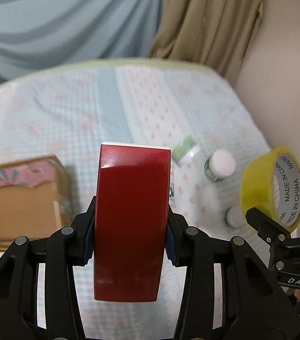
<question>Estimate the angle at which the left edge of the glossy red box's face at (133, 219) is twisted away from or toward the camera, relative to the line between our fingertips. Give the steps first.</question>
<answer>Normal (right, down, forward): (0.15, -0.12, -0.98)
Line between the fingertips: (0.99, 0.00, 0.14)
Result: 1 degree toward</answer>
